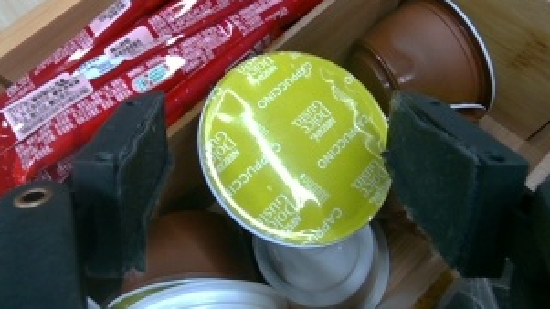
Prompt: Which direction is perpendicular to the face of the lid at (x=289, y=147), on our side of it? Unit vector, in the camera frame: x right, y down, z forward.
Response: x=0.04, y=-0.29, z=-0.96

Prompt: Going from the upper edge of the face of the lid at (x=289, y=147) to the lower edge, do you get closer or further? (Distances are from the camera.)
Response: closer

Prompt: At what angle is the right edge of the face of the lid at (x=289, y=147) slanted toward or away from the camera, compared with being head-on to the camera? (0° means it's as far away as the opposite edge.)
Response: away by 4°

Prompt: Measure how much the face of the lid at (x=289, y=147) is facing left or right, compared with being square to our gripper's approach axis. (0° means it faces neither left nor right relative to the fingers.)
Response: left by 4°

